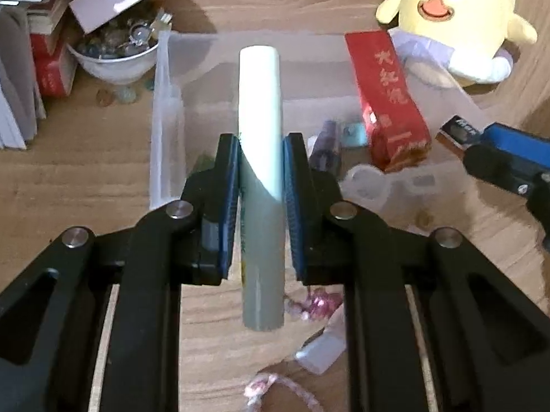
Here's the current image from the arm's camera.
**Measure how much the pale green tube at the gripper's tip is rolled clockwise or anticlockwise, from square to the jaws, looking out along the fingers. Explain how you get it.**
Ends: upper column 263, row 46; lower column 262, row 330
Axis, lower to upper (right, down, forward): (0.00, -1.00, -0.07)
Fingers: (-0.04, -0.64, 0.76)
Result: 0°

